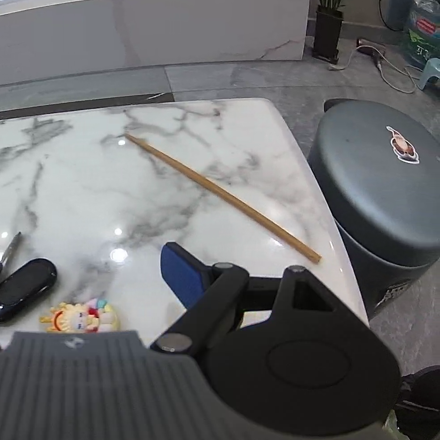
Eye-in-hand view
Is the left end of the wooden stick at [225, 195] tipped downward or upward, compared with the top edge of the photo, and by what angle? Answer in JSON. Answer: {"direction": "up", "degrees": 33}
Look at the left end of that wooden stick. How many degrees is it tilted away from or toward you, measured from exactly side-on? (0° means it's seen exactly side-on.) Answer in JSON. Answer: {"direction": "away", "degrees": 19}
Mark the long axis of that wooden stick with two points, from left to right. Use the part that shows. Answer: [125, 133] and [320, 260]
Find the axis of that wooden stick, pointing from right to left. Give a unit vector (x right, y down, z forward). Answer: (-0.80, -0.54, 0.27)
